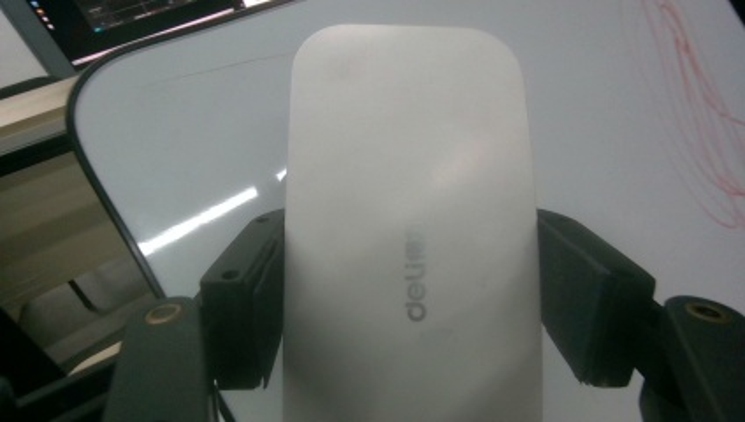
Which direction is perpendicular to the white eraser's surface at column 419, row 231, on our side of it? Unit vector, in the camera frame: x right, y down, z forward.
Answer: [0.03, -0.22, -0.97]
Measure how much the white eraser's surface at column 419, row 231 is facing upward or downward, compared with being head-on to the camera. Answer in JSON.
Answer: {"direction": "up", "degrees": 10}
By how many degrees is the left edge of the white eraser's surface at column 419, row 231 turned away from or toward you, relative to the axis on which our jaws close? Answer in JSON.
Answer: {"direction": "toward", "degrees": 2}
